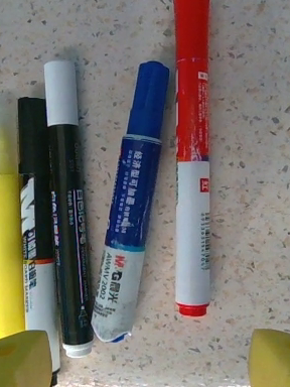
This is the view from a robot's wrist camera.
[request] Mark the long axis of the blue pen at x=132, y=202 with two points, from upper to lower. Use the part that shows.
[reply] x=153, y=61 and x=111, y=342
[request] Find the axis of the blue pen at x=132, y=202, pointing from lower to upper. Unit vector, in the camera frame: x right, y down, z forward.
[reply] [0.15, -0.99, -0.01]
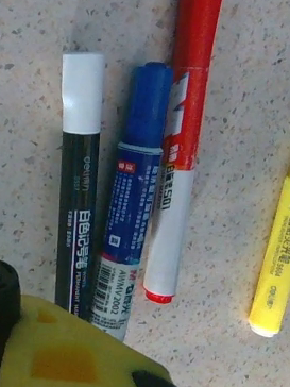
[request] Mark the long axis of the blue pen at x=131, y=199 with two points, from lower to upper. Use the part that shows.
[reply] x=104, y=335 and x=157, y=62
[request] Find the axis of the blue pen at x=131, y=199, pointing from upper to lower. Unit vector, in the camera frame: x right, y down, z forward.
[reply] [-0.19, 0.97, 0.16]
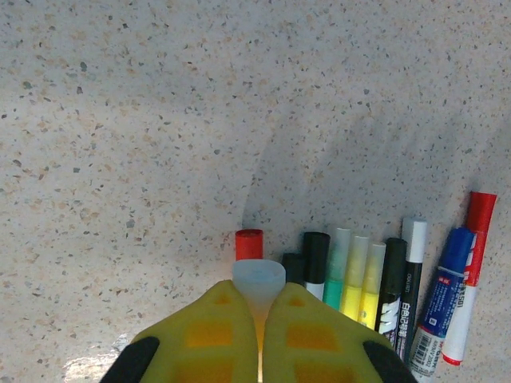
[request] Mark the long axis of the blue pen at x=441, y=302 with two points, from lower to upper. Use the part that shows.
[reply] x=417, y=381 and x=464, y=227
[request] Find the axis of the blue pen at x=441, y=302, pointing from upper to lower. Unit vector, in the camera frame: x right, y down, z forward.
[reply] [-0.30, 0.95, -0.01]
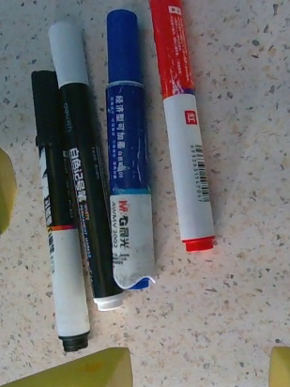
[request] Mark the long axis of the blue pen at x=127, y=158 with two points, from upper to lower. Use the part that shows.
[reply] x=121, y=9 and x=133, y=289
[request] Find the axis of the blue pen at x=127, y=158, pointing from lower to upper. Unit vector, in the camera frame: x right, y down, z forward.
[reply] [-0.04, -1.00, 0.05]
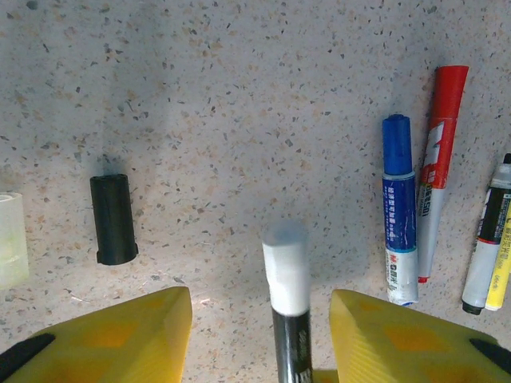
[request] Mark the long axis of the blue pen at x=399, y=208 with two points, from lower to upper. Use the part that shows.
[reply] x=402, y=305 and x=395, y=114
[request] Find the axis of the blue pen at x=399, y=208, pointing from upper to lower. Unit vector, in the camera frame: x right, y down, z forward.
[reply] [0.16, 0.95, 0.28]
